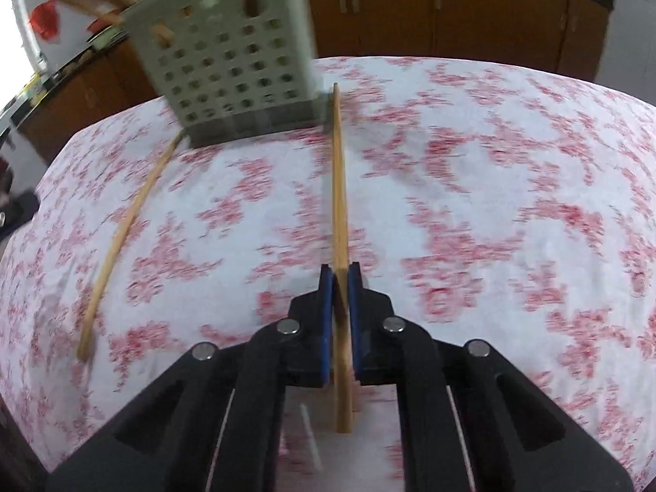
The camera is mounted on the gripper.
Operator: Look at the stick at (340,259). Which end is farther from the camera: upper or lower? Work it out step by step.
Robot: Ends: upper (336,83); lower (345,433)
Axis, lower to upper (right, down, forward): (0.00, -0.87, 0.50)
Result: the upper end
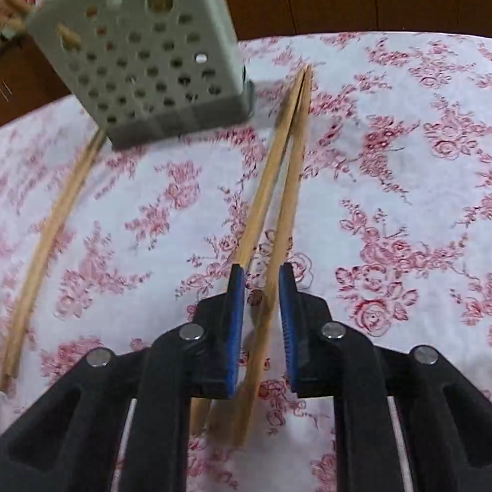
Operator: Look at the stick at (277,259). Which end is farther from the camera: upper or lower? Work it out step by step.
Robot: Ends: upper (311,68); lower (236,446)
Axis, lower to upper (right, down, forward): (0.23, -0.89, 0.40)
Result: the upper end
